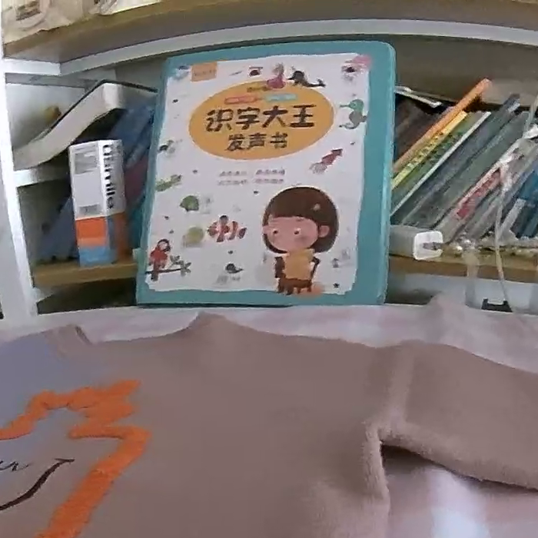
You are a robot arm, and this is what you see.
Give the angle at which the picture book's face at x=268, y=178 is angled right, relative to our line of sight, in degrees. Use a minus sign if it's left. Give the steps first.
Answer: Normal (right, down, forward): (-0.28, -0.15, -0.95)
Result: -17
